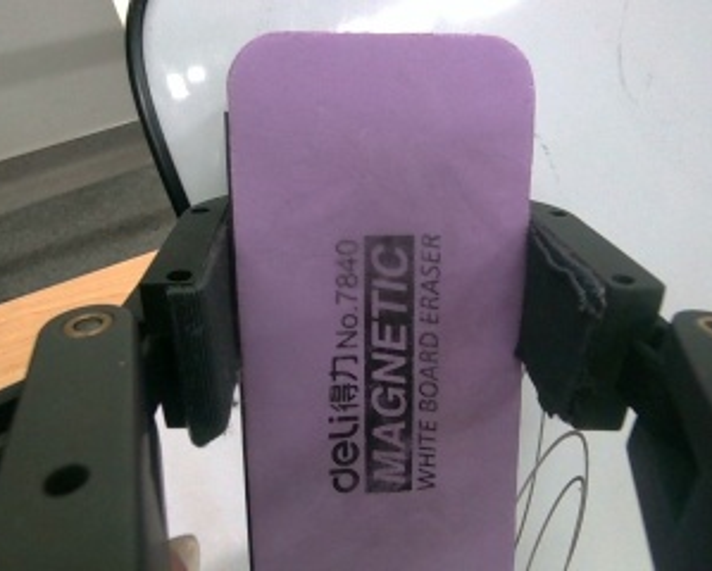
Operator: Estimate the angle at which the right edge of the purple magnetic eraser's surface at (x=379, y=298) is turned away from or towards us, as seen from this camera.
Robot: 9 deg away from us
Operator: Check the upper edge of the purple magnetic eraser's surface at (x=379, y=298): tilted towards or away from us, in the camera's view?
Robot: towards us
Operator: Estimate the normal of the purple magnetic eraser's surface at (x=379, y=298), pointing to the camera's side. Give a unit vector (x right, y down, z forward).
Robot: x=0.12, y=0.13, z=-0.98
